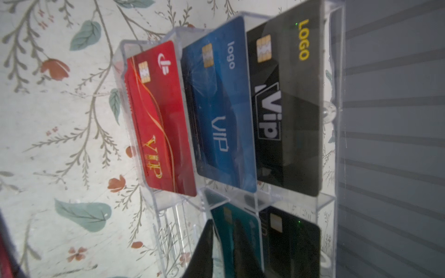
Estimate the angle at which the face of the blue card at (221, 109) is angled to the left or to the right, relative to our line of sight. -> to the left by 40 degrees
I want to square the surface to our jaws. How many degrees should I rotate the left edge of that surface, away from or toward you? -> turn it toward me by 40 degrees
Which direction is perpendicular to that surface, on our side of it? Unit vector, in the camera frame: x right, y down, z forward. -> x=-0.63, y=0.23, z=-0.74
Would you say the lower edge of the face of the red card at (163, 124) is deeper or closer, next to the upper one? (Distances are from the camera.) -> deeper
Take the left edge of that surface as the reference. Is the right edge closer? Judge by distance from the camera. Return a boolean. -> true
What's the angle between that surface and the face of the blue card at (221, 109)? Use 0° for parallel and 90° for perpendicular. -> 12 degrees
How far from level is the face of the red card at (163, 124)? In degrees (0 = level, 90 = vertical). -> 60 degrees
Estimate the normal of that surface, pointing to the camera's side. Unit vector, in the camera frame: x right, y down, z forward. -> x=-0.47, y=0.23, z=-0.86
